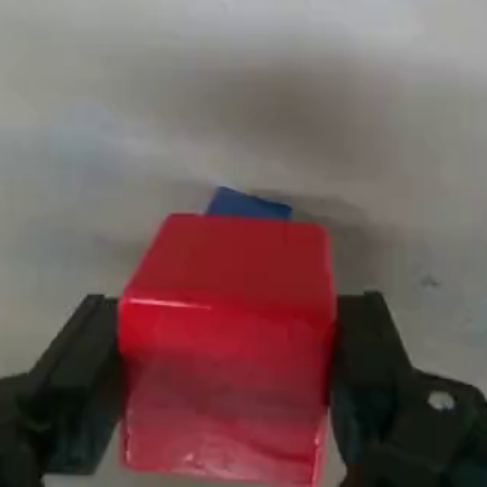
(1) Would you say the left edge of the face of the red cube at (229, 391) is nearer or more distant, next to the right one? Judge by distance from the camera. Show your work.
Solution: Normal (right, down, forward): x=-0.11, y=0.42, z=-0.90
Result: more distant
